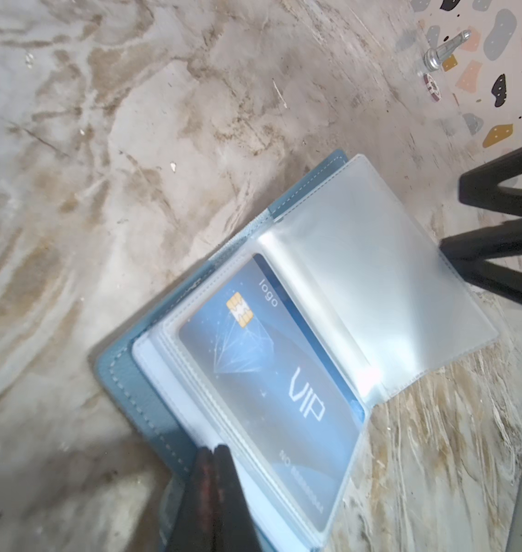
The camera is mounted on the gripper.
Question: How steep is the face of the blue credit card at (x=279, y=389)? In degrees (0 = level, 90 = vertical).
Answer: 1°

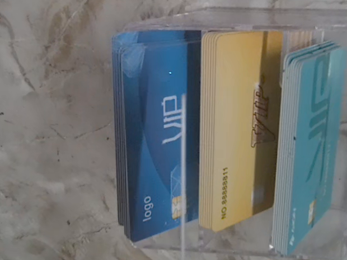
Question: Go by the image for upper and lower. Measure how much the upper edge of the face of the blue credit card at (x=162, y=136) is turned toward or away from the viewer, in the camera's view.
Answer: 24° toward the viewer

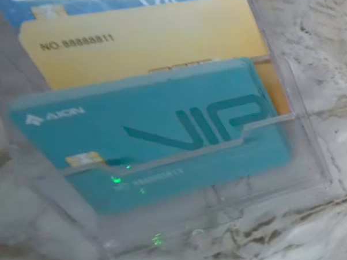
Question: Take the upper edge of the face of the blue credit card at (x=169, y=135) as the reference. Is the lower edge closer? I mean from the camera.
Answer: no

